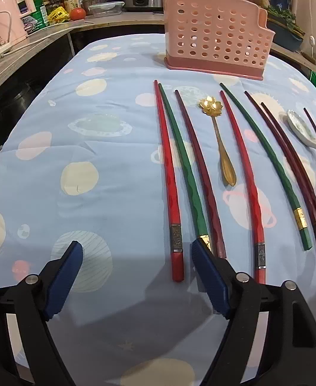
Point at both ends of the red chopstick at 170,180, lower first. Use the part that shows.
177,282 and 155,80
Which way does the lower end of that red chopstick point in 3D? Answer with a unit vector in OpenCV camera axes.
x=0.06, y=0.89, z=-0.45
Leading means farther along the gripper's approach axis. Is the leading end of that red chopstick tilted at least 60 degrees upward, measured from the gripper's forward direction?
No.
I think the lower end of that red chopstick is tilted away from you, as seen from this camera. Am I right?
No.
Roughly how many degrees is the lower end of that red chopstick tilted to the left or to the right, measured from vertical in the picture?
Right by 6 degrees.
